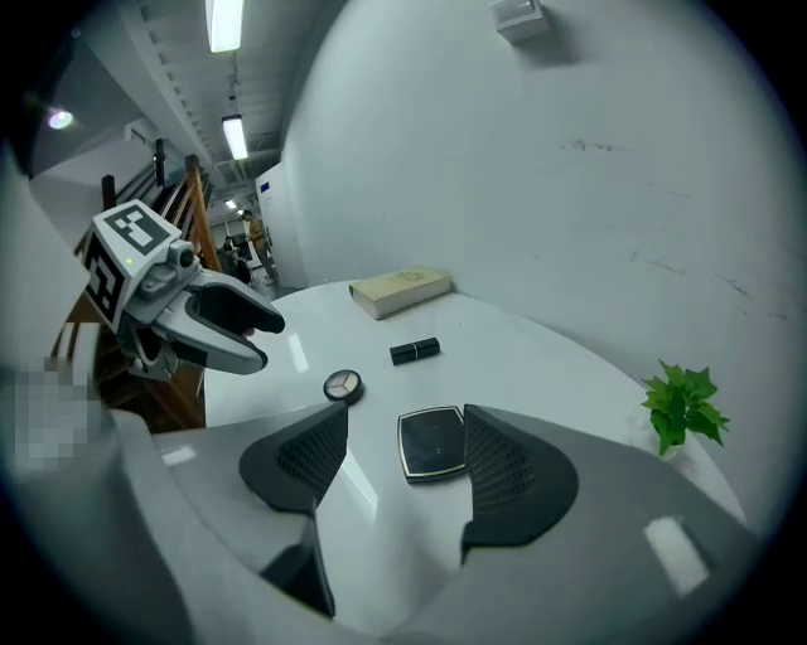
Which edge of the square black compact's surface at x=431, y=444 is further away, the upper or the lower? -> Upper.
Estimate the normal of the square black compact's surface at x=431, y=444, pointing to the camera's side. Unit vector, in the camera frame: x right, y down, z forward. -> [-0.10, -0.85, -0.51]
